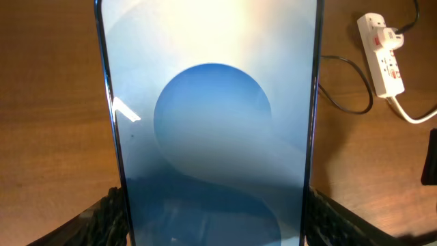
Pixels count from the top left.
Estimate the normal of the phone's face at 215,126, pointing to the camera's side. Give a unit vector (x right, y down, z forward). (0.04, 0.19, -0.98)
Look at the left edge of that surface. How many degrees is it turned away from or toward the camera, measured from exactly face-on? 1° toward.
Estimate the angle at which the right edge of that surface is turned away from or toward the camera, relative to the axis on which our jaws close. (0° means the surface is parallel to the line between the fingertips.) 2° away.
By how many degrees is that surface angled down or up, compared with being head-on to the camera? 12° down.
